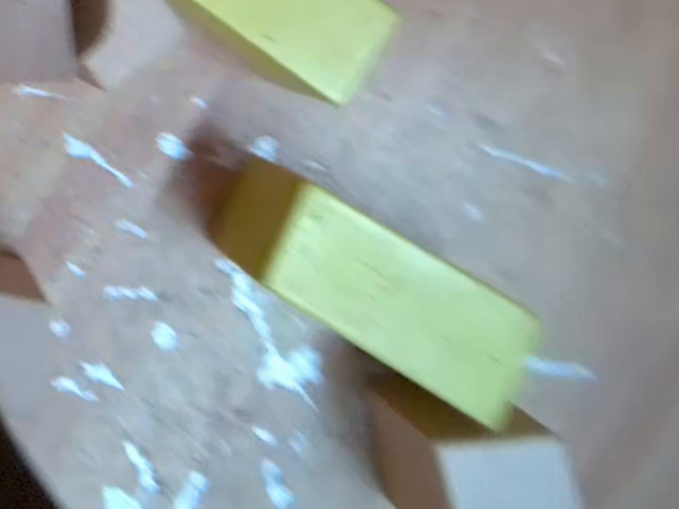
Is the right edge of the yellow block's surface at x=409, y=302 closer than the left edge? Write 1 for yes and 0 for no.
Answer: 0
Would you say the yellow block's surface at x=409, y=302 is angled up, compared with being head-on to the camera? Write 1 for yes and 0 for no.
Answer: 0
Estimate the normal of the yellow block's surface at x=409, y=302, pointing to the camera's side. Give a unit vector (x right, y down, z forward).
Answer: x=0.46, y=0.26, z=-0.85
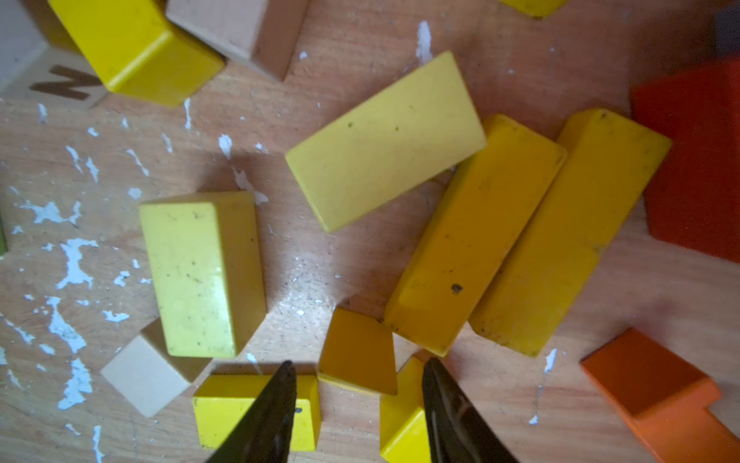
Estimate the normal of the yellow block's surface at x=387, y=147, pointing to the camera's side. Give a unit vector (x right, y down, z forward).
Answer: x=-0.02, y=0.25, z=-0.97
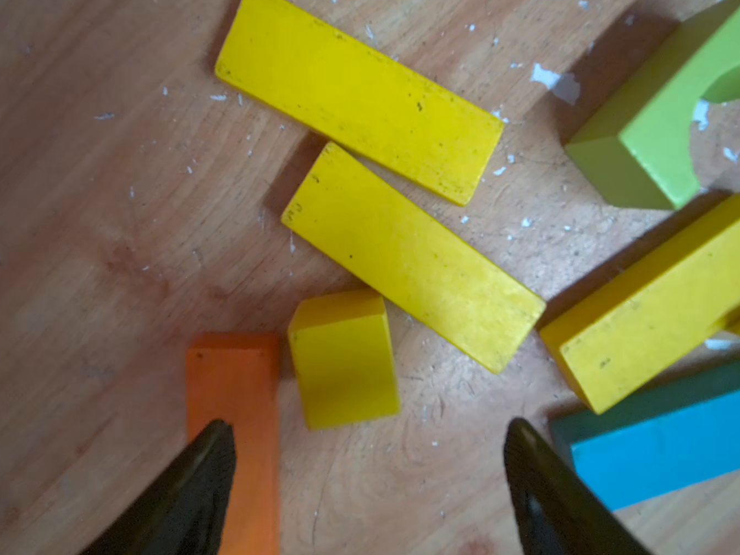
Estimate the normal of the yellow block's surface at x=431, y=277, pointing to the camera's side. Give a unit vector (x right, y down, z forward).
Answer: x=0.03, y=0.21, z=-0.98
